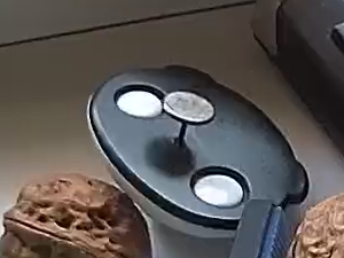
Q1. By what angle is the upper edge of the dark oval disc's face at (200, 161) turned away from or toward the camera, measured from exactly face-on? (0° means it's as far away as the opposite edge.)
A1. away by 44°

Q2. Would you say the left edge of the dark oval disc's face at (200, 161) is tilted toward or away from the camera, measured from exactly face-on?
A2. toward

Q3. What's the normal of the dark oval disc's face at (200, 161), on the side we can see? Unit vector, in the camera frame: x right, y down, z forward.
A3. [0.24, -0.70, -0.67]

